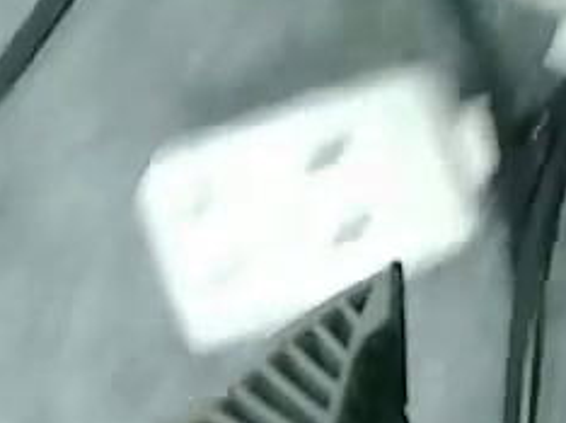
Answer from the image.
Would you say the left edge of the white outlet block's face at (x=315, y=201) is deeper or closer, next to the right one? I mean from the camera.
deeper
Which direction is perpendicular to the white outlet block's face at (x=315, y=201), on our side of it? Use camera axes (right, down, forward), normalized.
(-0.40, 0.10, -0.91)
